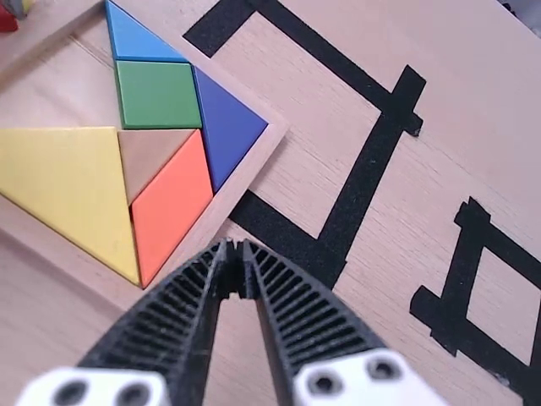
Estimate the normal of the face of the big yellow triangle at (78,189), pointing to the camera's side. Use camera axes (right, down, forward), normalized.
x=0.37, y=-0.32, z=-0.87
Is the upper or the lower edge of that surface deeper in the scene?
the upper edge
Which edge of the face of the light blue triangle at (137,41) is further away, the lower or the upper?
the upper edge
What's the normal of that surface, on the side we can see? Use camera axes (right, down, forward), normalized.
x=0.33, y=-0.36, z=-0.87
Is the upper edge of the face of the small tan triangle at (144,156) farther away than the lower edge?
yes
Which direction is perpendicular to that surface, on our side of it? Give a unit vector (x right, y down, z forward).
x=0.37, y=-0.33, z=-0.87
